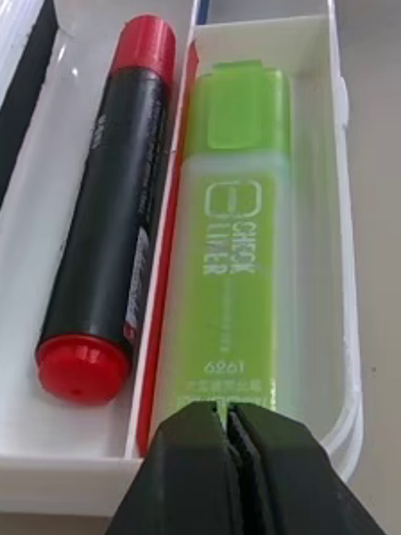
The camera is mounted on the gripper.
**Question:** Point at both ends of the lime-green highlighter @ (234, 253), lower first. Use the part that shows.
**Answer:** (224, 431) and (245, 61)

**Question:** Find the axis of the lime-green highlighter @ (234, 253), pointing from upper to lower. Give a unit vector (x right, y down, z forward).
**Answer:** [-0.07, 0.75, -0.65]

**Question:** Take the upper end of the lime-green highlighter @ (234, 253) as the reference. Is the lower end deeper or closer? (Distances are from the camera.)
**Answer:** Closer.

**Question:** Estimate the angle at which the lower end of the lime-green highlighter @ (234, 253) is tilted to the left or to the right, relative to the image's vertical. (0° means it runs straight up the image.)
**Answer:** 3 deg to the left.

